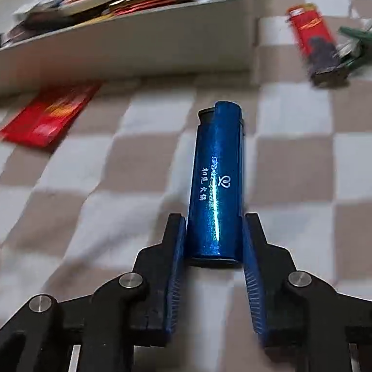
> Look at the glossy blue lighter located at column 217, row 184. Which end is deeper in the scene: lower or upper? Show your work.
Ends: upper column 222, row 101; lower column 212, row 266
Axis, lower to upper (right, down, forward): (0.11, -0.88, 0.45)
Result: The upper end.
